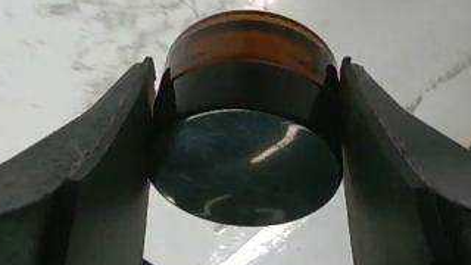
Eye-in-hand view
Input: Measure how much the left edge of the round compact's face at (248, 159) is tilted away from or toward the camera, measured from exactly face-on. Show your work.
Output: Normal (right, down, forward): (-0.05, 0.72, -0.69)
Result: 3 deg away from the camera
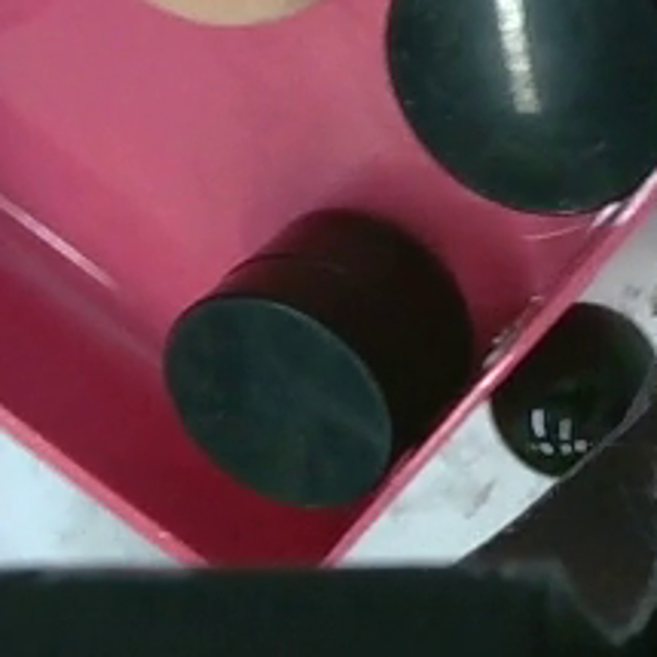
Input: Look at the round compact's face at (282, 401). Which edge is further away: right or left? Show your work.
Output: Normal (right, down, forward): (-0.54, 0.44, -0.72)
Result: The left edge
